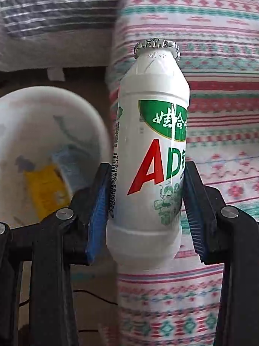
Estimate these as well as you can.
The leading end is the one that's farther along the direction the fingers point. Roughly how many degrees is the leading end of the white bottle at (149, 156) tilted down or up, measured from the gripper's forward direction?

67° up.

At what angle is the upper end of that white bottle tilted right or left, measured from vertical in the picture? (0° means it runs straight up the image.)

5° right.

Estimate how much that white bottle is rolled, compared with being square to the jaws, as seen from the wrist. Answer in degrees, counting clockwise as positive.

6

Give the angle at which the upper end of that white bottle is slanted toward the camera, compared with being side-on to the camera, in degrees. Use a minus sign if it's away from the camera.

4

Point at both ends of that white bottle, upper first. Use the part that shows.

(160, 38) and (137, 271)

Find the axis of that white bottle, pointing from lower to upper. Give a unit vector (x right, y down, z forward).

x=0.09, y=-0.99, z=-0.14

